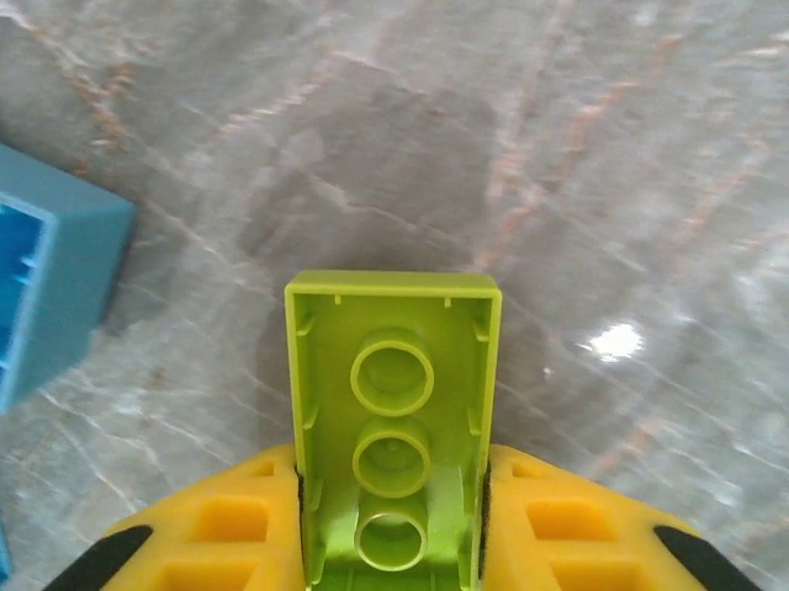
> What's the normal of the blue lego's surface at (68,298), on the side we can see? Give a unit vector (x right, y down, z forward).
x=0.91, y=0.40, z=0.09
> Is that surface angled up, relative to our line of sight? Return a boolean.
false
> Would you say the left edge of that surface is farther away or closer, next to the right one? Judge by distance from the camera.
closer
